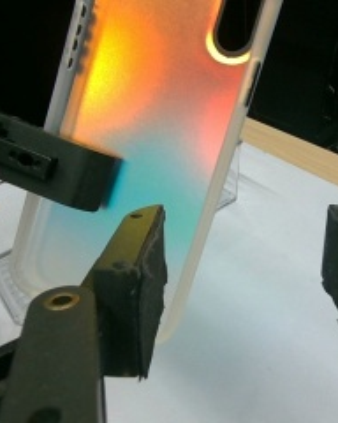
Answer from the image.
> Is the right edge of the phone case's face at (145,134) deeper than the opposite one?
No
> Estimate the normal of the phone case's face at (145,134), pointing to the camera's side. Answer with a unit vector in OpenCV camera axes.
x=-0.38, y=0.10, z=-0.92
